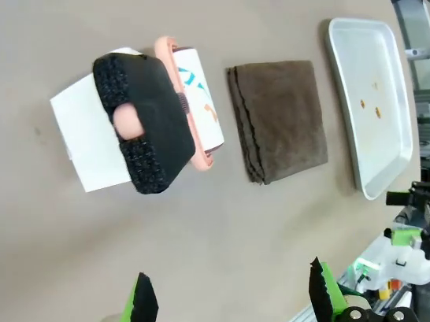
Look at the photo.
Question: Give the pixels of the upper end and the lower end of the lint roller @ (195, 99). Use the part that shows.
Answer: (172, 33) and (218, 165)

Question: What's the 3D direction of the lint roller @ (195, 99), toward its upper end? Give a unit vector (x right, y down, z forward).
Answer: [-0.32, -0.91, -0.26]

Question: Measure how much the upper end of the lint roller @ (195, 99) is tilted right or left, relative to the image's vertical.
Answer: 19° left.

